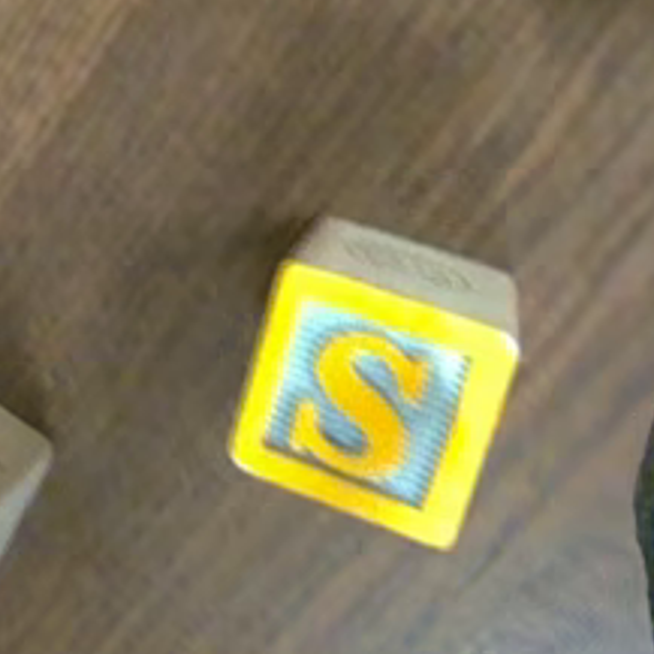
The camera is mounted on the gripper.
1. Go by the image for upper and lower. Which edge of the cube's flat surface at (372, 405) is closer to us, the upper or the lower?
The upper edge
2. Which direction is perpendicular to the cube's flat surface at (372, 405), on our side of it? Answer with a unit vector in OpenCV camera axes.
[-0.18, 0.30, -0.94]
